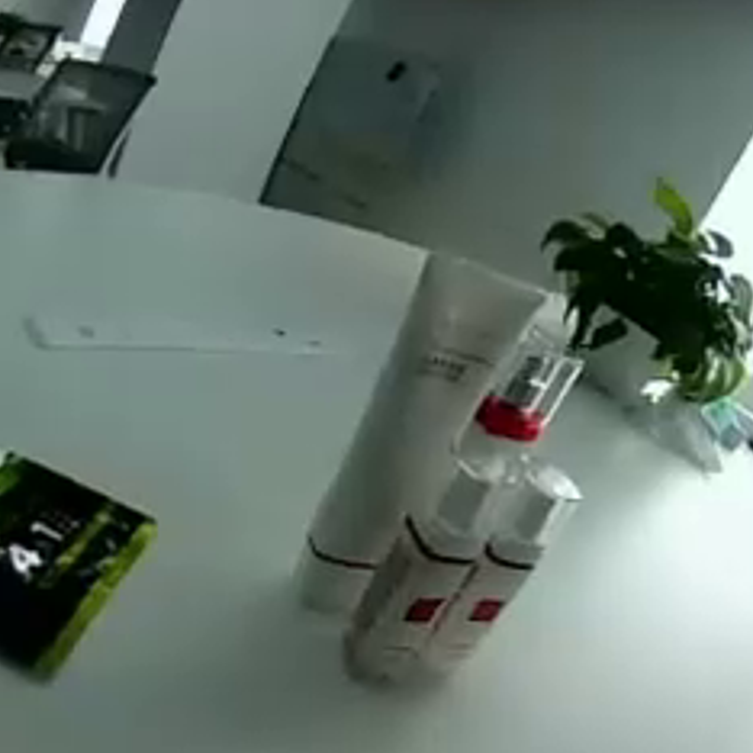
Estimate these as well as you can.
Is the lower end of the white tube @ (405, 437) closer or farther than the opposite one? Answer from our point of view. farther
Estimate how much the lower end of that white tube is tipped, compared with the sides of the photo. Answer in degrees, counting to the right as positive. -28
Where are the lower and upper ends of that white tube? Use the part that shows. (314, 608) and (497, 268)
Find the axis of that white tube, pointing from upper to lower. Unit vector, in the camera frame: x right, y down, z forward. [-0.42, 0.86, 0.30]
